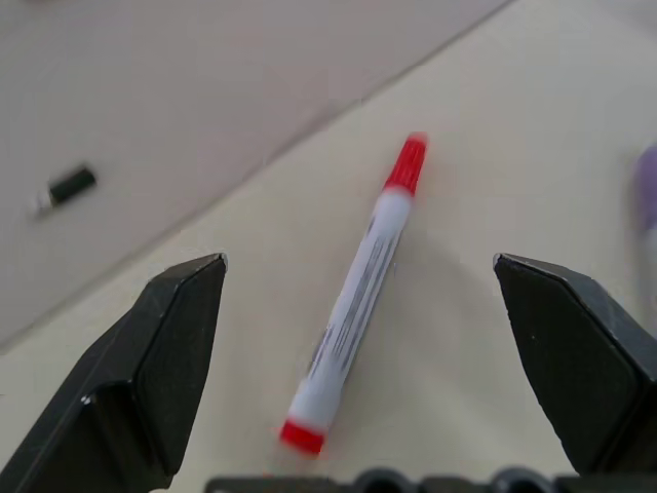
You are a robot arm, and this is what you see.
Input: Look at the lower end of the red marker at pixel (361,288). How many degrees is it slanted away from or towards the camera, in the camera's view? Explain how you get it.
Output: Ends: lower (298,450); upper (421,133)
Axis, upper to lower (right, down, forward): (-0.37, 0.84, -0.40)
Result: 24 deg towards the camera.
